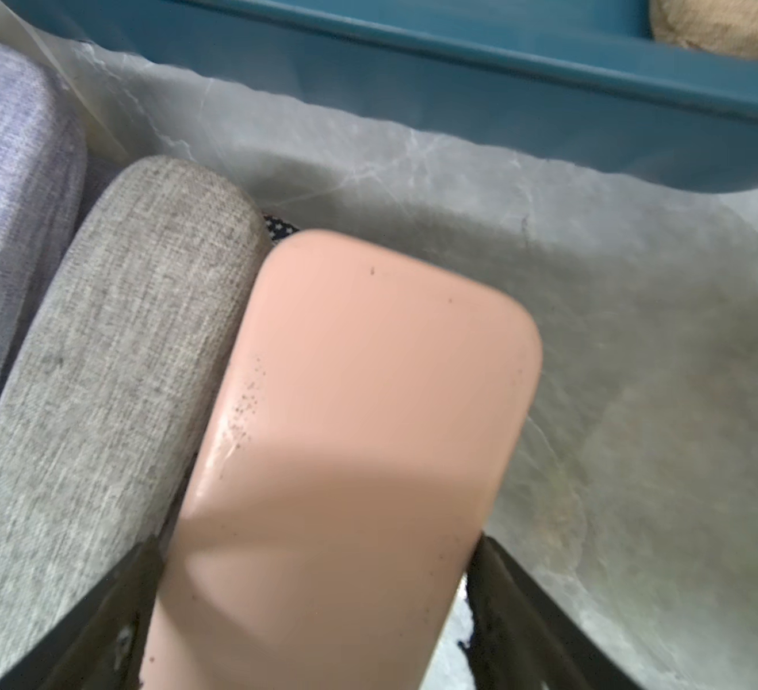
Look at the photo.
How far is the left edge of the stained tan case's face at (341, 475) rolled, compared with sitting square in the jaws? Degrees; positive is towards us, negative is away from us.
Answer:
-4
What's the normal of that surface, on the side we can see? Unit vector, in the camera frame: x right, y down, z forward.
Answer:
x=0.12, y=-0.02, z=-0.99
